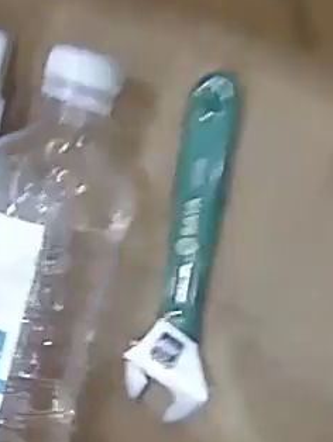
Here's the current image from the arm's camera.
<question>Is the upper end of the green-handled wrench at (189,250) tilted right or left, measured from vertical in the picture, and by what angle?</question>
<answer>10 degrees right.</answer>
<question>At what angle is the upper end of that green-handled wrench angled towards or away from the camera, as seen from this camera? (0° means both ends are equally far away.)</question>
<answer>9 degrees towards the camera.</answer>
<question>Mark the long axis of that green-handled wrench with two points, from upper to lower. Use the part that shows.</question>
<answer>(220,72) and (159,420)</answer>
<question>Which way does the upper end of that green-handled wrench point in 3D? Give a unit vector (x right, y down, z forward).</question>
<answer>x=0.17, y=-0.98, z=-0.11</answer>
